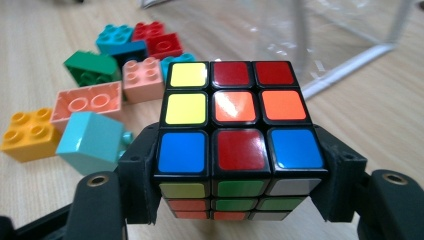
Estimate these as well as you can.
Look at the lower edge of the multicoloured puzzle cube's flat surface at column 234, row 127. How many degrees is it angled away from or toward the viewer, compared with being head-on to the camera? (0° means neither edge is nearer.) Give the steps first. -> Normal (right, down, forward): x=-0.03, y=-0.58, z=-0.81
Result: 34 degrees toward the viewer.
